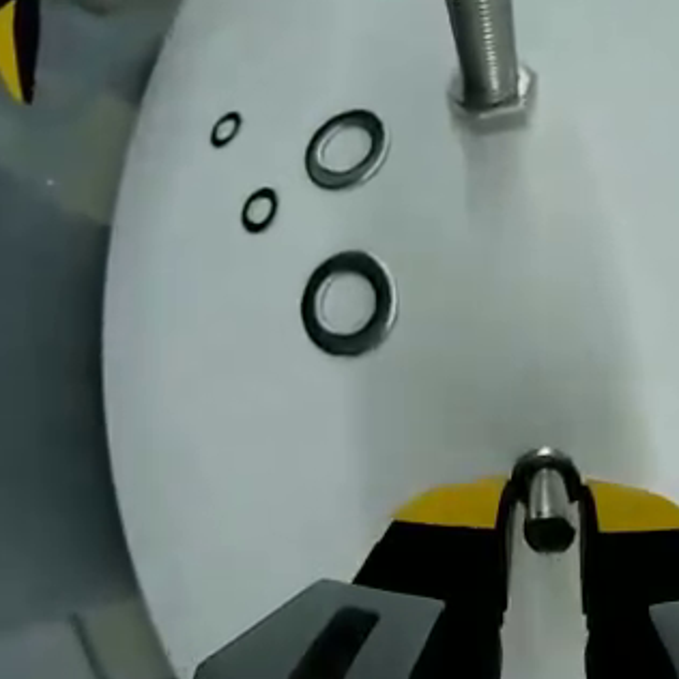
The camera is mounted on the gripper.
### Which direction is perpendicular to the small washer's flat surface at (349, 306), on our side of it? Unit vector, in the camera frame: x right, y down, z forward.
[-0.44, -0.15, -0.89]

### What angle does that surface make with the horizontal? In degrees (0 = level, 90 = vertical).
1°

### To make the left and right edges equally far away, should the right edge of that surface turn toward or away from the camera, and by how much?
turn it 25° away from the camera

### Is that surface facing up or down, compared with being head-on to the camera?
up

